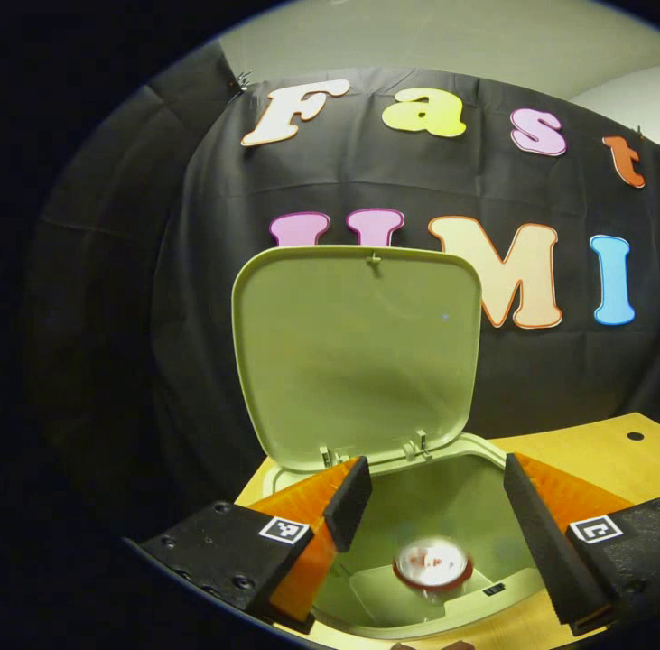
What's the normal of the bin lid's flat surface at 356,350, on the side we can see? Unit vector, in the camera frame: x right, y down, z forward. x=0.18, y=0.23, z=-0.96
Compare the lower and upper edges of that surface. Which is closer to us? upper
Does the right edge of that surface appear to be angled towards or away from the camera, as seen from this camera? away
